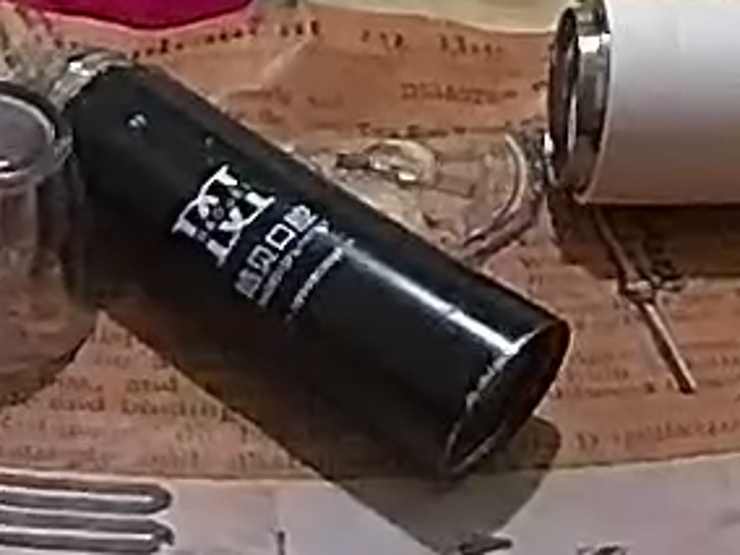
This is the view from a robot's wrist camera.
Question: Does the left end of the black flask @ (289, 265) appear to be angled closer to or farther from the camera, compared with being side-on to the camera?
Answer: Farther from the camera

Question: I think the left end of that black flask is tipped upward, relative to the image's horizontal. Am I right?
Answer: Yes

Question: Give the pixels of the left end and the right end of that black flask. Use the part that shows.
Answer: (69, 84) and (517, 434)

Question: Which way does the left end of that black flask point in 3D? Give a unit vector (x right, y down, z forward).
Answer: (-0.72, -0.58, 0.38)

